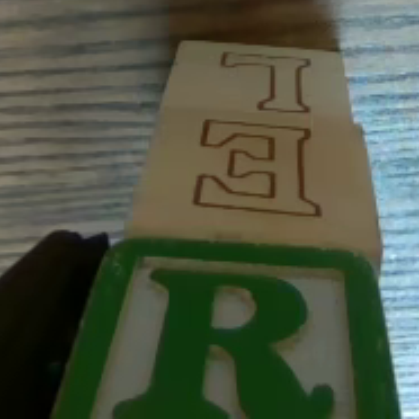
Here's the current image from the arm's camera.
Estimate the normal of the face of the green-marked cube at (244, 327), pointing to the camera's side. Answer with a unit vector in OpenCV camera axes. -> [0.00, -0.79, -0.62]
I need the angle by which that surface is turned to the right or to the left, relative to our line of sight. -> Right by 2 degrees
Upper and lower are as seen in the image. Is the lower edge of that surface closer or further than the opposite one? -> Closer
